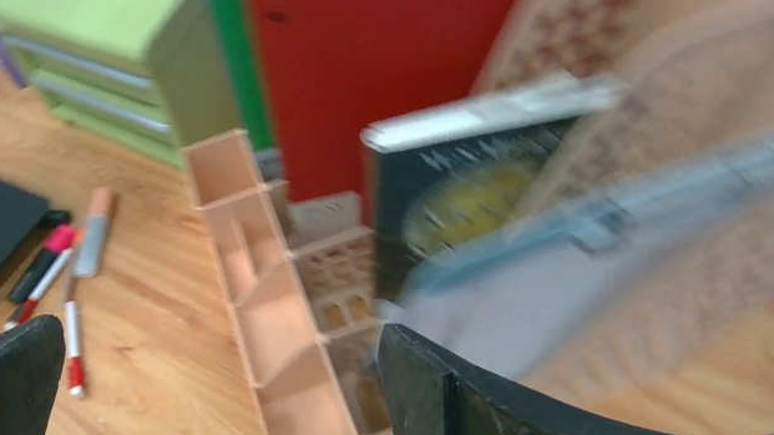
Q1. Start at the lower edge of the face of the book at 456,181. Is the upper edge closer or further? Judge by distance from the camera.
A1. closer

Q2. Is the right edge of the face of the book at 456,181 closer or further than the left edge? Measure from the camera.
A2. further

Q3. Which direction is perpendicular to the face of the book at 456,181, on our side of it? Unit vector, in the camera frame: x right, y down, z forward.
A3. [0.22, 0.75, -0.63]

